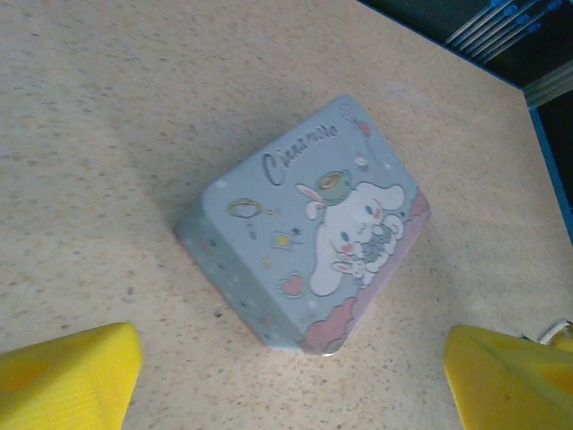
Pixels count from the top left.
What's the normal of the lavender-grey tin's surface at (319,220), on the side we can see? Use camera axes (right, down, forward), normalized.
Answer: x=0.50, y=-0.28, z=-0.82
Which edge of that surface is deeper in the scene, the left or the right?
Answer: right
